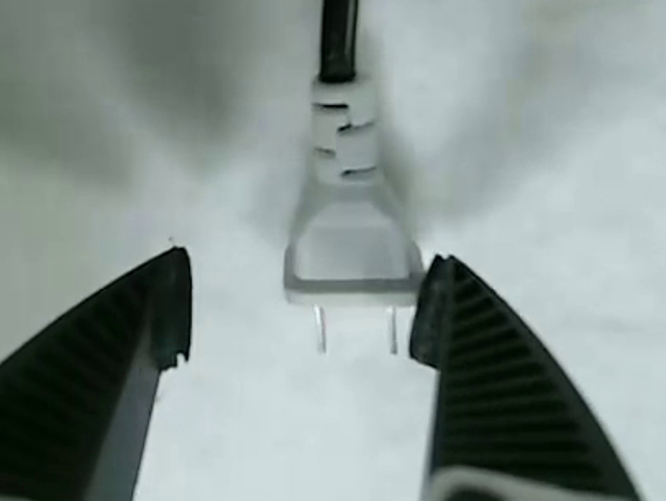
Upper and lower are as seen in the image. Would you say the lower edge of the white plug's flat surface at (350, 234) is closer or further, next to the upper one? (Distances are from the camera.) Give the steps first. Normal (right, down, forward): (0.04, 0.31, -0.95)
Result: Further.
